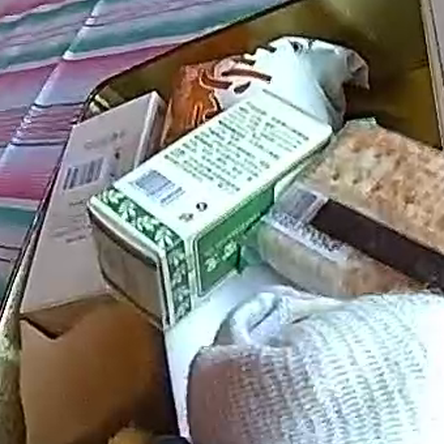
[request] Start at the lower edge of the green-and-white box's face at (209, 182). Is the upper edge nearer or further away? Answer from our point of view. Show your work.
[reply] Normal (right, down, forward): x=-0.07, y=-0.66, z=-0.75
Result: Further away.
